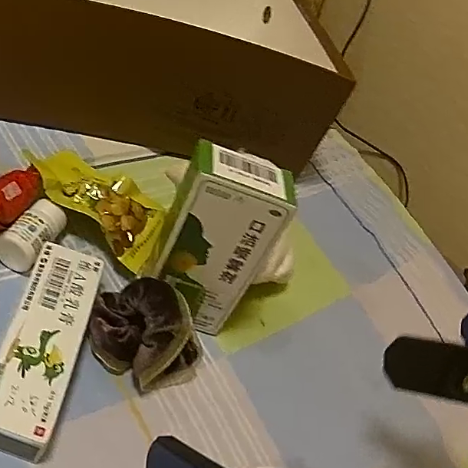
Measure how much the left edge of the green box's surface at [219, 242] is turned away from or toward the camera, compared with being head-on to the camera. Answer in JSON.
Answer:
{"direction": "none", "degrees": 0}
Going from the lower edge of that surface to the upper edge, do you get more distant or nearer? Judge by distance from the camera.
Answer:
Nearer
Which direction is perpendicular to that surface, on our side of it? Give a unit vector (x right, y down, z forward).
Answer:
(0.03, 0.66, -0.75)
